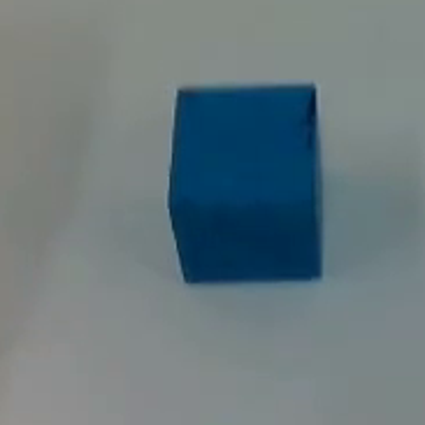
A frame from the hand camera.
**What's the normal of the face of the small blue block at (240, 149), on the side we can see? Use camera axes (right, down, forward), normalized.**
x=-0.11, y=-0.58, z=-0.80

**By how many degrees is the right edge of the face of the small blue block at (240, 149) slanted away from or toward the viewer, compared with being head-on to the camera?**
Toward by 7°

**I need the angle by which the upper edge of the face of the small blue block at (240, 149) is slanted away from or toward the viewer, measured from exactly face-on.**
Away by 38°

